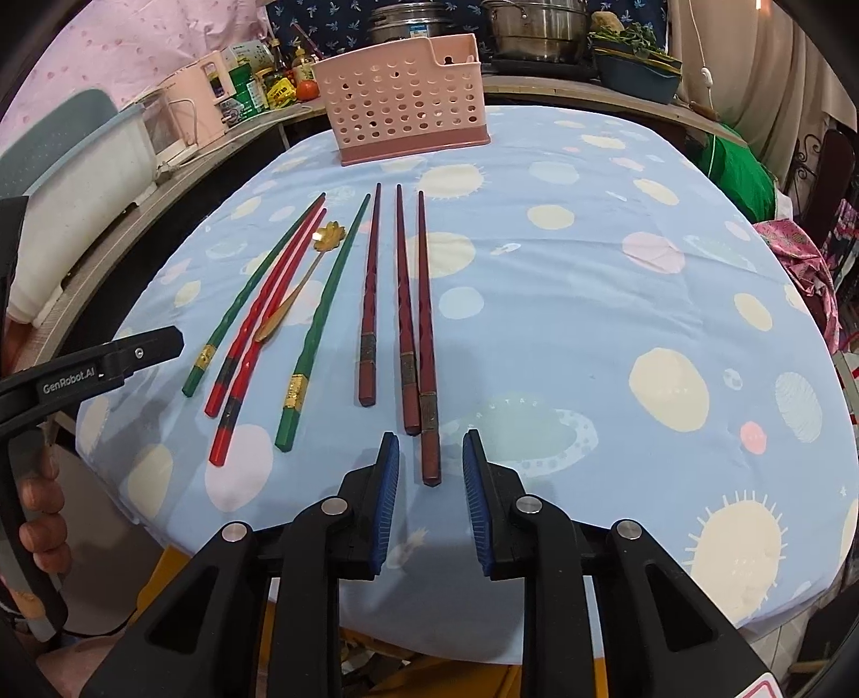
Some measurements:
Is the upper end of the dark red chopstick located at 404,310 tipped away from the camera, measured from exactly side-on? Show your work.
Ends: upper 398,184; lower 413,435
Axis, lower to upper (right, down, forward): [-0.09, -0.78, 0.62]
Result: yes
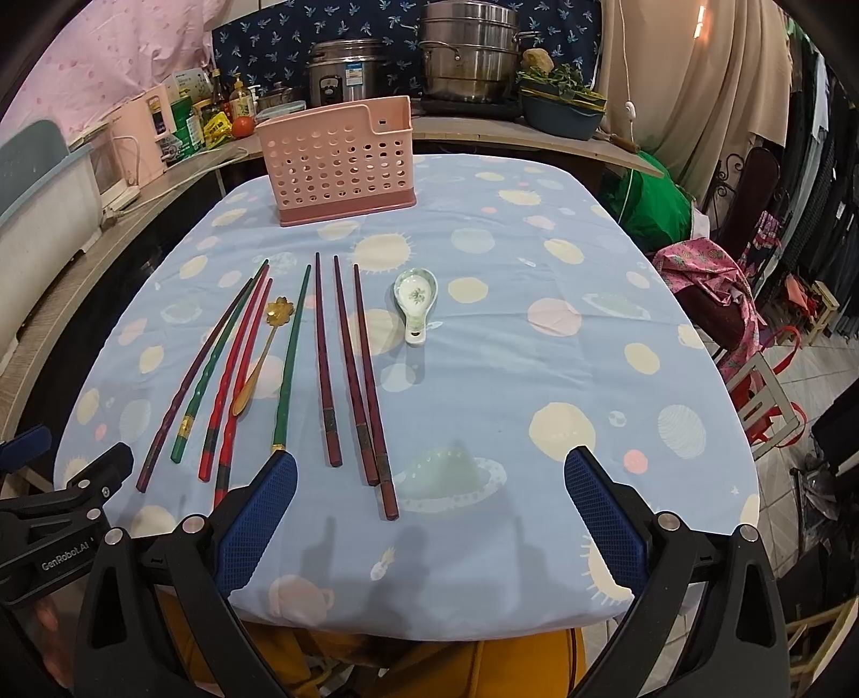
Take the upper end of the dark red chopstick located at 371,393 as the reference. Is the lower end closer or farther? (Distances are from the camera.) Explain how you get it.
Ends: lower 393,520; upper 355,264
Axis, upper to lower (right, down, forward): [0.22, 0.74, -0.64]
Result: closer
